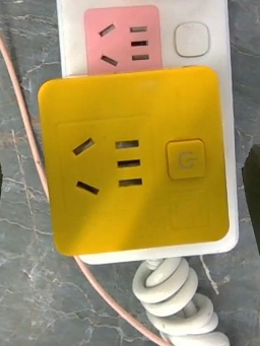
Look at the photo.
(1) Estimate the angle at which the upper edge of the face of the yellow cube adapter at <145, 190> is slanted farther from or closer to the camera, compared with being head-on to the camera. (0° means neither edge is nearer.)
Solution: 16 degrees closer to the camera
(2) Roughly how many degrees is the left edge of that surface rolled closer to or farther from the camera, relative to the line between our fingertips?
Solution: 1 degree closer to the camera
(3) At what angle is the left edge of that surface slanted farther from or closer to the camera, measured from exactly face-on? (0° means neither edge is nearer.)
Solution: 4 degrees closer to the camera
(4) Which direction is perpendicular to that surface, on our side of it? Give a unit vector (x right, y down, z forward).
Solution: x=0.03, y=0.23, z=-0.97
